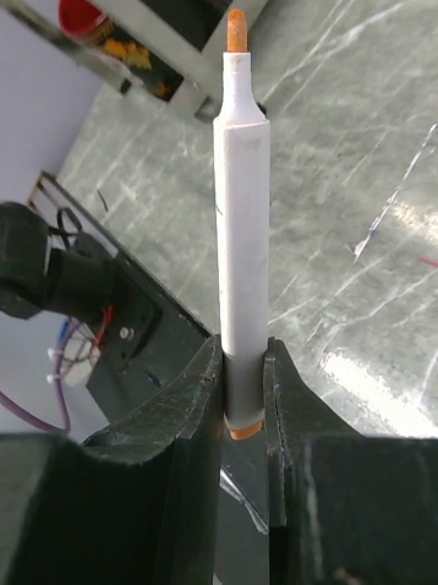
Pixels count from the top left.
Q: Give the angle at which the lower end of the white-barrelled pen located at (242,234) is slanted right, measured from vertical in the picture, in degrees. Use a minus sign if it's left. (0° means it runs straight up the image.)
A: 1
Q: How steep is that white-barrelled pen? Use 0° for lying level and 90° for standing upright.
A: 33 degrees
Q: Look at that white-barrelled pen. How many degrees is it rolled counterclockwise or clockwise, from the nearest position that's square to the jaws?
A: 0 degrees
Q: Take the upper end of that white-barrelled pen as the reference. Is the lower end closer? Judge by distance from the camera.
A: no
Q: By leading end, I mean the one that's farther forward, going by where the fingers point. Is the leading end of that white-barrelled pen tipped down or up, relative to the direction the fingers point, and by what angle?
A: up by 66 degrees
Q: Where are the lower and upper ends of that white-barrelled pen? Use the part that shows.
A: (247,438) and (238,9)
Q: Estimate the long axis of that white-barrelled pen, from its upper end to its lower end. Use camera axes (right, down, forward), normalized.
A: [0.04, 0.90, 0.43]
